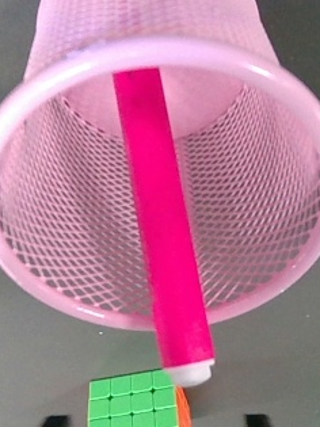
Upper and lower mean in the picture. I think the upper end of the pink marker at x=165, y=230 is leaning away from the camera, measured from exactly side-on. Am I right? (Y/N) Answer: Y
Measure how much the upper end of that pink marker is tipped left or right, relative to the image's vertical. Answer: left by 9 degrees
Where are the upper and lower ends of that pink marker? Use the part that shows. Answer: x=138, y=69 and x=191, y=385
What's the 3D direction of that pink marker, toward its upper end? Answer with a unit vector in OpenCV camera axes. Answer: x=-0.15, y=-0.93, z=0.32
